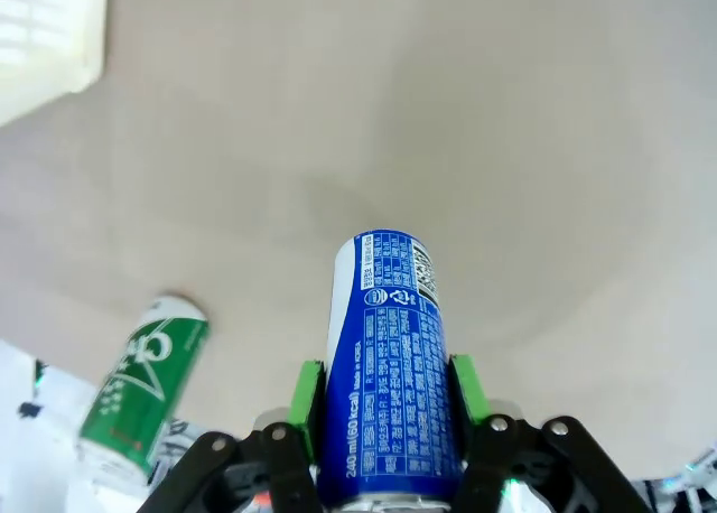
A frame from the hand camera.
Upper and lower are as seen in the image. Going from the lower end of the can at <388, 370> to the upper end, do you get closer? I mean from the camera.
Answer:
nope
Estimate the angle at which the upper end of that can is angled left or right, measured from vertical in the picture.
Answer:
3° left
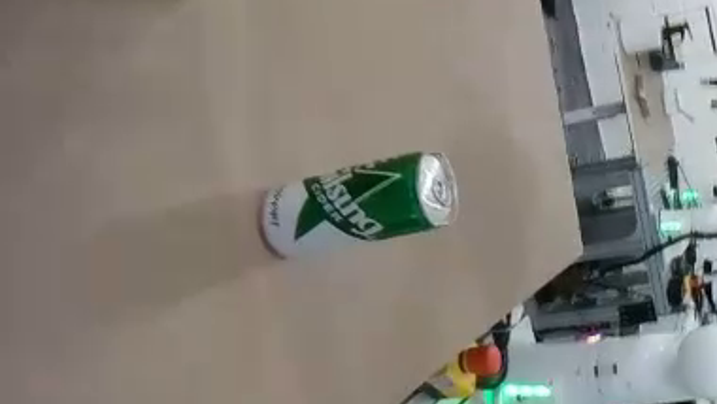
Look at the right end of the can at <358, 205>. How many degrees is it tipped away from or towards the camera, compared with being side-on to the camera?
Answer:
35° towards
